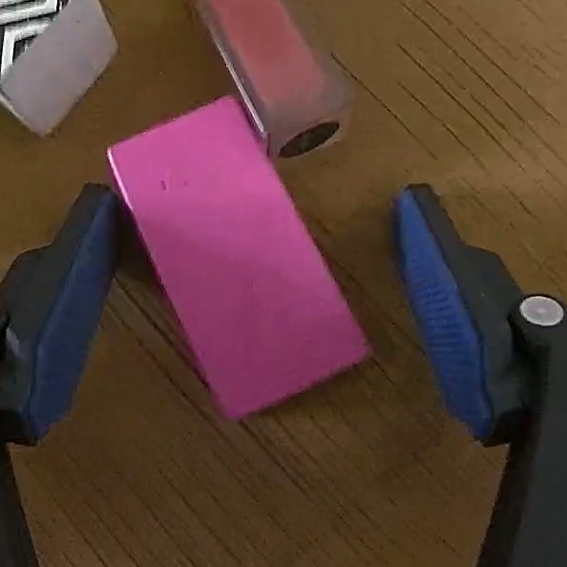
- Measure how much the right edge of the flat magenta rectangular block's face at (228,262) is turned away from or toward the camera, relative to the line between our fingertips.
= Away by 1°.
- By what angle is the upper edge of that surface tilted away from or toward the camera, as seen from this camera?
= Away by 9°.
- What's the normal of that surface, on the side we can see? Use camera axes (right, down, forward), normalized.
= (0.06, -0.13, -0.99)
